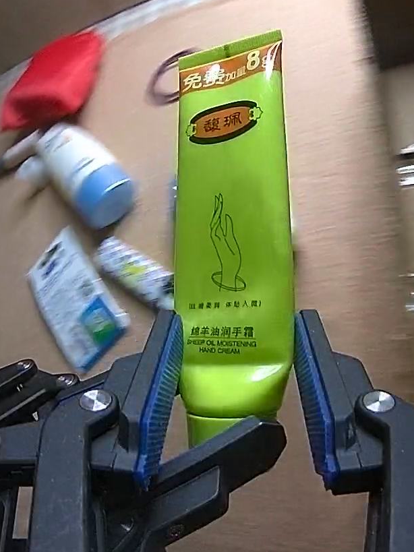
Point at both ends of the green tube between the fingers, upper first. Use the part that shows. [233, 30] and [236, 445]
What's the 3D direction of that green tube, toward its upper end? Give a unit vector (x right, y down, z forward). x=0.01, y=-0.99, z=0.11
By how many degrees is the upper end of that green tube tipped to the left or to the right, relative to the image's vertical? 0 deg
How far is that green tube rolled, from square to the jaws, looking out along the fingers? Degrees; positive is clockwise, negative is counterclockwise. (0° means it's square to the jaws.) -1
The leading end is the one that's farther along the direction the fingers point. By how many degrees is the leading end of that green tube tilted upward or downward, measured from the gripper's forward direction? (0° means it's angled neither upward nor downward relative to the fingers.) Up by 60 deg
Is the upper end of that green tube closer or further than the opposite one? Further
